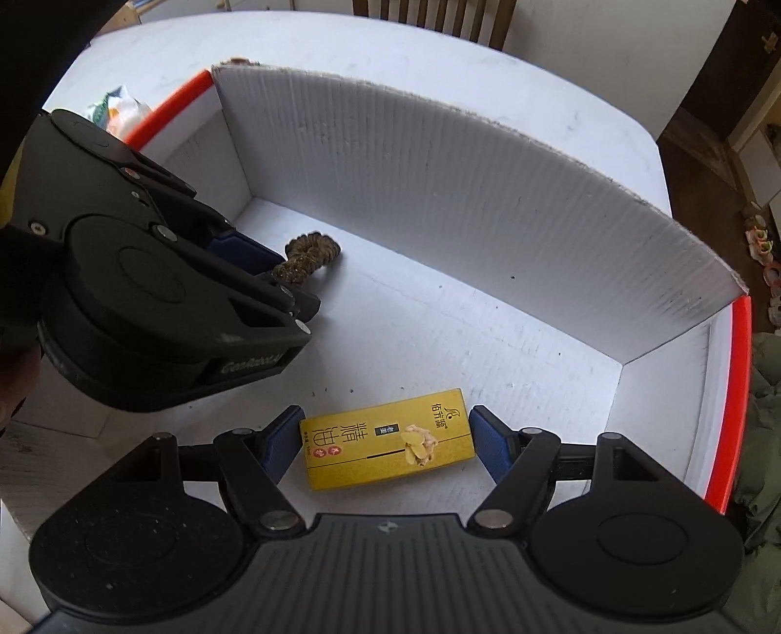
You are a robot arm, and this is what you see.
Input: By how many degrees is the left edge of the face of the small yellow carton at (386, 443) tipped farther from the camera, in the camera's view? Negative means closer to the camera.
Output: -3
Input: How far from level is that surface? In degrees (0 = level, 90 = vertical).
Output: 2 degrees
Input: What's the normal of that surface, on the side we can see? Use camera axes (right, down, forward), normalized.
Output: [0.06, -0.41, -0.91]
